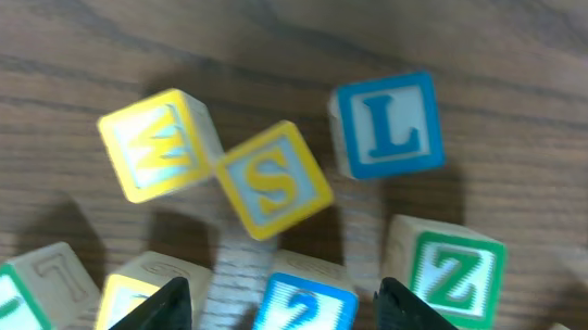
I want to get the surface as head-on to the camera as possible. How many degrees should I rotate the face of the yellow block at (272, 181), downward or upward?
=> turn it 3° upward
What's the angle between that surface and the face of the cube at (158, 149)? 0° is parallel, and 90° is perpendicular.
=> 1°
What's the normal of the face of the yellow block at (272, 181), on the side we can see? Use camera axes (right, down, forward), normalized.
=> x=0.00, y=0.01, z=-1.00
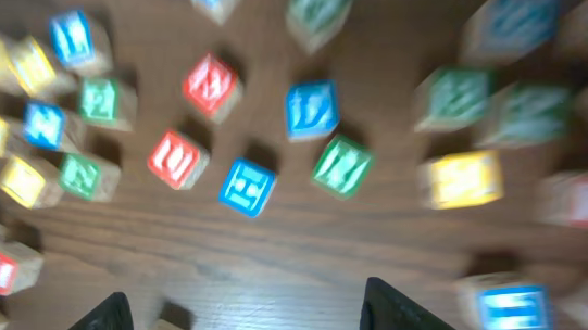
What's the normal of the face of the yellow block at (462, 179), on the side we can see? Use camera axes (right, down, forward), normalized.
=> x=-0.05, y=-0.02, z=-1.00
